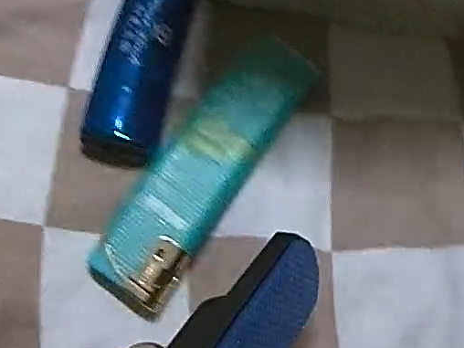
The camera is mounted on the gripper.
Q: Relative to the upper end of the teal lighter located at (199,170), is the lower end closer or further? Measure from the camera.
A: closer
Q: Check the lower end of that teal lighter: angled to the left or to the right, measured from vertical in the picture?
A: left
